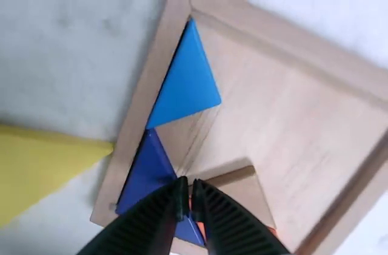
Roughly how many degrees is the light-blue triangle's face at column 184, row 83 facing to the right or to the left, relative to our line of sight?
To the left by 4°
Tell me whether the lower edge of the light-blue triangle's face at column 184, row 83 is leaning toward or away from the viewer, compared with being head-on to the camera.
Away from the viewer
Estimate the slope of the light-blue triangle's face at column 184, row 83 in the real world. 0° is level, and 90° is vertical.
0°
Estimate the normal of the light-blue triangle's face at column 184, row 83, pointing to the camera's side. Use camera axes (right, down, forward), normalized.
[-0.04, 0.32, -0.95]
